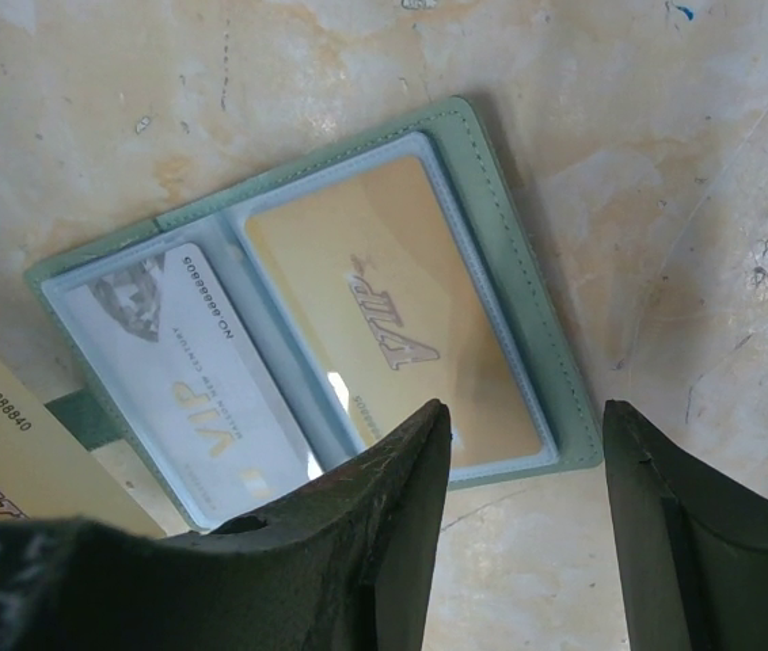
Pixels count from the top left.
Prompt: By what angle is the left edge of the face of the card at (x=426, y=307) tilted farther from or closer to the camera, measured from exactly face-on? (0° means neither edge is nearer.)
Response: farther from the camera by 22 degrees

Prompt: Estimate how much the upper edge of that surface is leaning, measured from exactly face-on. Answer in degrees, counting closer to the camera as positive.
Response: 23

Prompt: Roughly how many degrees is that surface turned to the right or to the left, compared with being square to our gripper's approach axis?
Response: to the left by 12 degrees

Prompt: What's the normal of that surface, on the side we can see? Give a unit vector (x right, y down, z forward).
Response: (-0.41, 0.39, -0.82)

